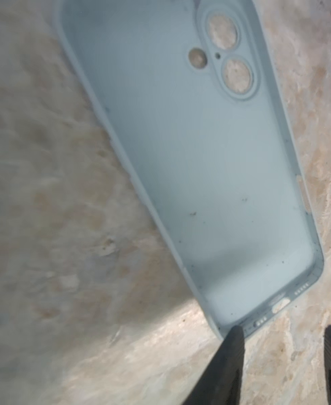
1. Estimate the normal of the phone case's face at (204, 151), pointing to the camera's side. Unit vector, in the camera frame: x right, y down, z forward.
(0.06, 0.11, -0.99)
